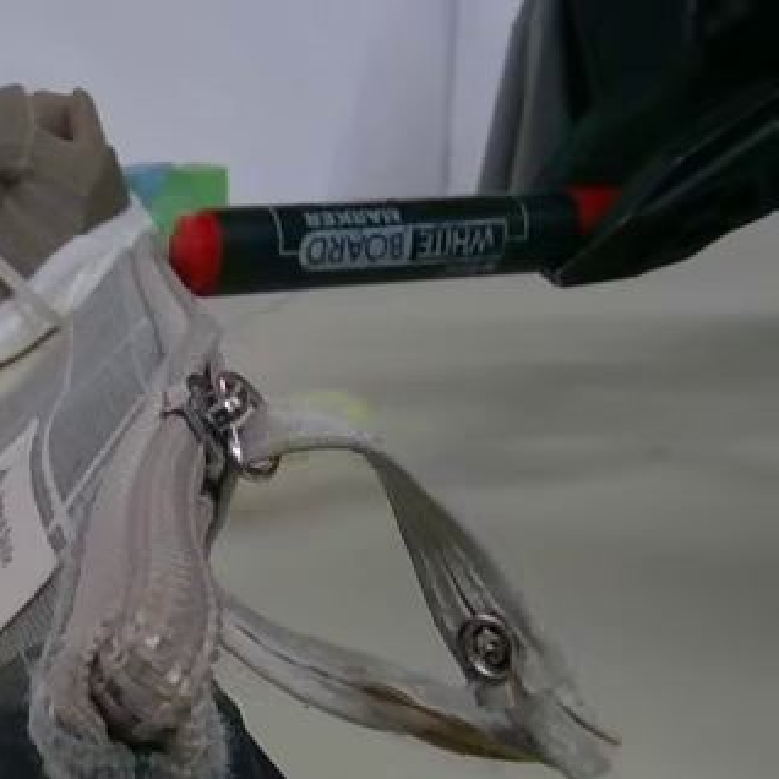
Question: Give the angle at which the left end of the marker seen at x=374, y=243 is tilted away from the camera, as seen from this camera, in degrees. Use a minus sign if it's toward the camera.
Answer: -36

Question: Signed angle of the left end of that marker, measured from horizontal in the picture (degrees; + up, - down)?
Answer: -3

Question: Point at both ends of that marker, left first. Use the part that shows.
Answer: x=170, y=254 and x=609, y=231

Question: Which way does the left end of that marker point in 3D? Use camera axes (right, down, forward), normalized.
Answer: x=-0.81, y=0.05, z=-0.58

